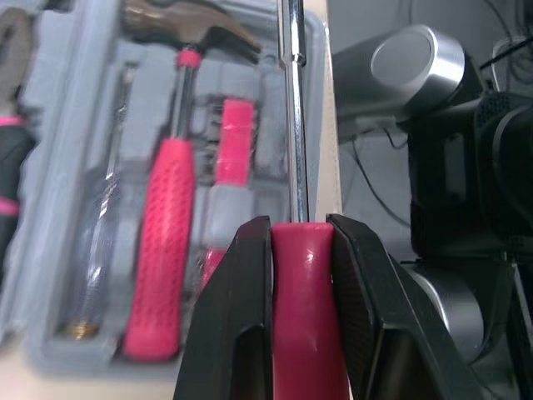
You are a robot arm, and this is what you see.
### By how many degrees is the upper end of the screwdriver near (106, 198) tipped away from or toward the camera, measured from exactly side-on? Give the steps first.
Ends: upper (129, 63); lower (83, 339)
Axis, lower to upper (right, down, forward): [0.07, -0.98, 0.19]
Result: 9 degrees away.

